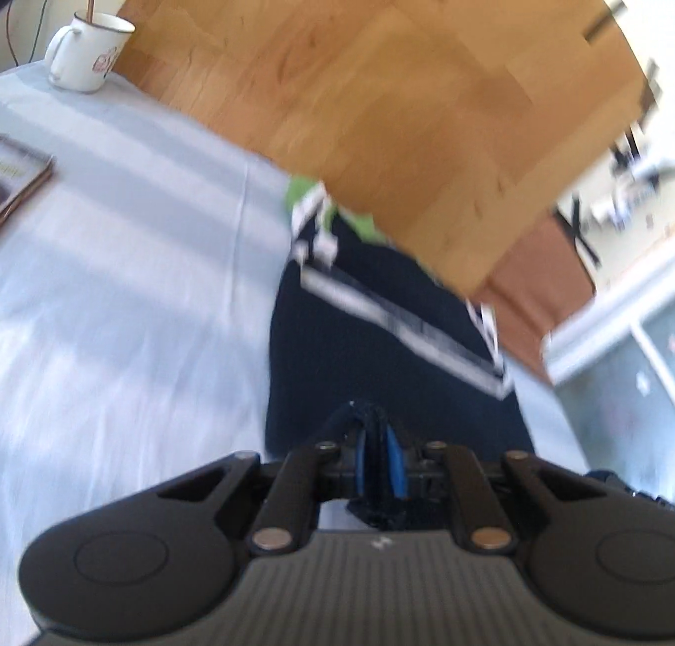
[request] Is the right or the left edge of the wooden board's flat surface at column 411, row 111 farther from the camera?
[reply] Right
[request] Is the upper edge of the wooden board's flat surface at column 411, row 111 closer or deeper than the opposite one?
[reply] Closer
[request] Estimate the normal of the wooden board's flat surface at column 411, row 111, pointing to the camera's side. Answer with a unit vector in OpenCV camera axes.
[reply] x=0.08, y=0.69, z=-0.72
